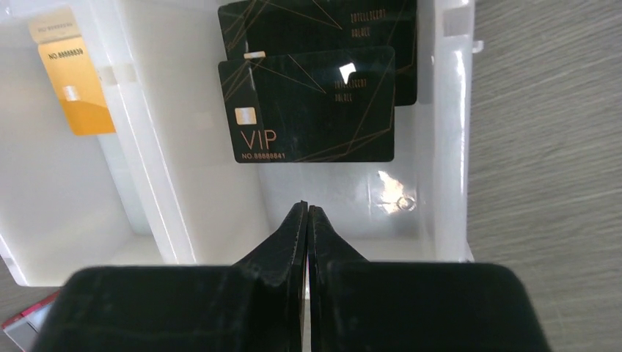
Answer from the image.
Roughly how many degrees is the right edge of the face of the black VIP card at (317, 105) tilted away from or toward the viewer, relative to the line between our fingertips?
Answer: 14 degrees toward
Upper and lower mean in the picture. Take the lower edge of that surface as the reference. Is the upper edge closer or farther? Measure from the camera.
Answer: closer
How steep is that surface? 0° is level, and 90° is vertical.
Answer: 1 degree
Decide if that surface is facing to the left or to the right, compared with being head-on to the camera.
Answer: left
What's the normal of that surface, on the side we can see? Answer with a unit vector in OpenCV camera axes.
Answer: [-0.24, 0.35, -0.90]
